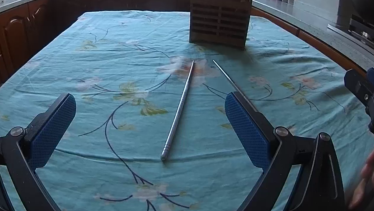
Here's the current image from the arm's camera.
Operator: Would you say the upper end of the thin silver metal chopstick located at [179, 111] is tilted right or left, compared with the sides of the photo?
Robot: right
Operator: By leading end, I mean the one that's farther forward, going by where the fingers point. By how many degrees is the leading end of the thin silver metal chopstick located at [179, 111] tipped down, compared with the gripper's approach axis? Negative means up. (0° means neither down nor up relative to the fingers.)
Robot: -6
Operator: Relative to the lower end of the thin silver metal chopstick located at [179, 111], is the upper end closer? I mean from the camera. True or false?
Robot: false
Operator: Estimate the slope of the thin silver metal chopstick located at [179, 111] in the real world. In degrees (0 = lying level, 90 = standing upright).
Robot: 0°
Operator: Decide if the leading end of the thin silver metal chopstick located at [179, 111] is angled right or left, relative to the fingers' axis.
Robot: right
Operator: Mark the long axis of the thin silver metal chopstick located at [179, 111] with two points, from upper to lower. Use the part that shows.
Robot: [193, 60] and [161, 161]
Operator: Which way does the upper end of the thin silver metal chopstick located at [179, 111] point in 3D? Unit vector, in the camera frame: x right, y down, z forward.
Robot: [0.16, -0.63, 0.76]
